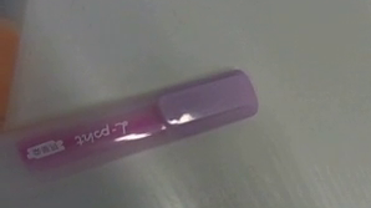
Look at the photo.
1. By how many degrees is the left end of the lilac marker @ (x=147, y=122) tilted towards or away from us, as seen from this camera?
4° towards us
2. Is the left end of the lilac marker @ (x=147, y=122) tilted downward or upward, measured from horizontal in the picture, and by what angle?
16° downward
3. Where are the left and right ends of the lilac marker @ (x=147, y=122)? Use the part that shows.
(x=21, y=159) and (x=254, y=91)
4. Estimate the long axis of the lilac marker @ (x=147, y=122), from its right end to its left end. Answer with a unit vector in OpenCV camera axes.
(-0.94, 0.32, -0.13)
